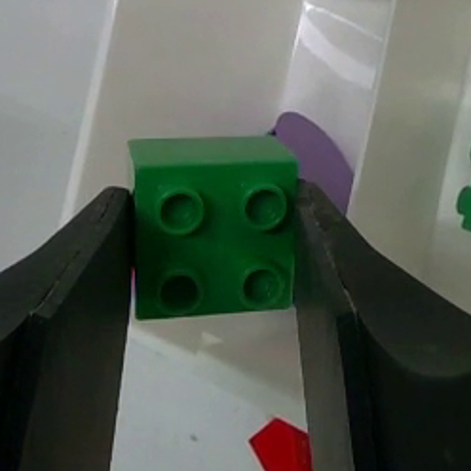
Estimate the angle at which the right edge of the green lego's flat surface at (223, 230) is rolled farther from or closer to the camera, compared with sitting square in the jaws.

8° farther.

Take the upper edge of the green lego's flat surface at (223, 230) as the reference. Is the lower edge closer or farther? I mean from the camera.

Farther.

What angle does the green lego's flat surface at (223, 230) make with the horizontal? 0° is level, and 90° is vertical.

48°.

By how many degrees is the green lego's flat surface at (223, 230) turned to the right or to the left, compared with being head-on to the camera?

7° right.

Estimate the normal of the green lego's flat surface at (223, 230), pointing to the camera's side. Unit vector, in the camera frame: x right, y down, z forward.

[0.13, 0.33, -0.94]

